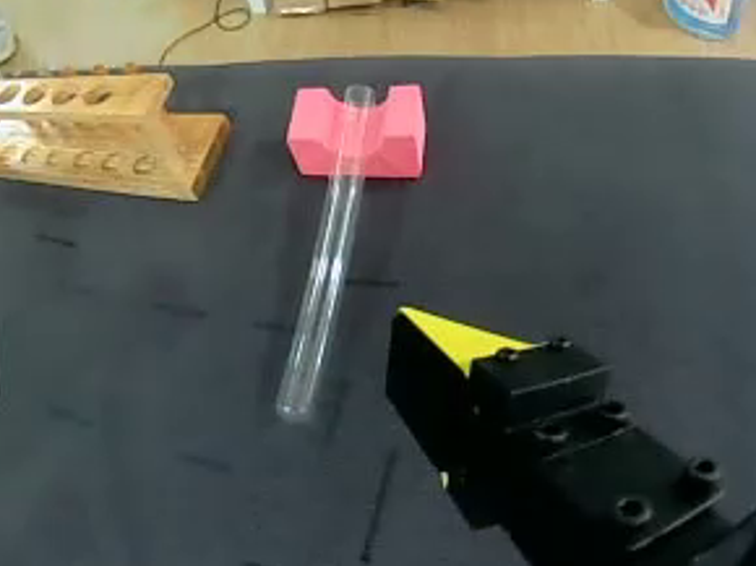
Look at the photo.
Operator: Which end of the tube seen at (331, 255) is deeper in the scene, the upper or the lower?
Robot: upper
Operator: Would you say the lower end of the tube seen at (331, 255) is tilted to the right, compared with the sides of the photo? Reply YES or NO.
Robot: NO
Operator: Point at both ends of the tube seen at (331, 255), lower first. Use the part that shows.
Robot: (291, 422) and (362, 85)
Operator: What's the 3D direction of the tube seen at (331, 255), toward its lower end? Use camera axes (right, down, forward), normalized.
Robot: [-0.16, 0.95, -0.27]
